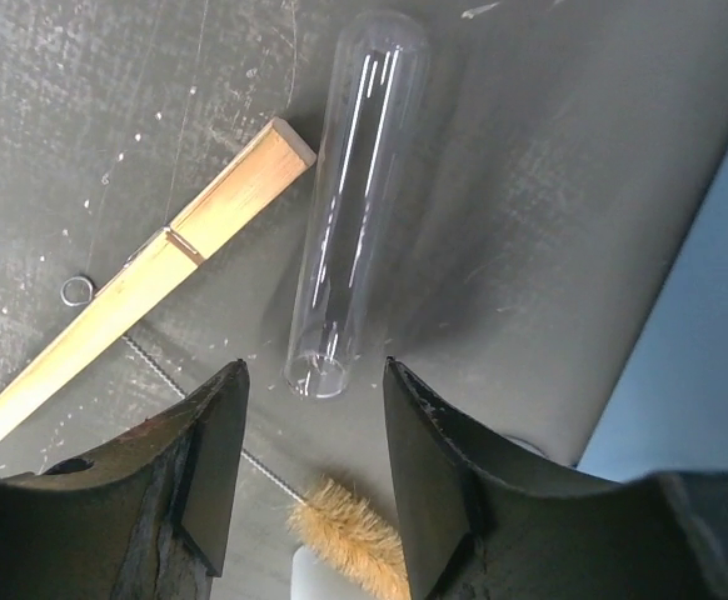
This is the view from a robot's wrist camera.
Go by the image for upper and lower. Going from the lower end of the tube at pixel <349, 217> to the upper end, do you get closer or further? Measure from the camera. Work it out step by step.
Ends: upper <390, 11>; lower <313, 398>
Axis, lower to upper (right, down, forward): x=0.20, y=-0.82, z=-0.54
Result: Closer.
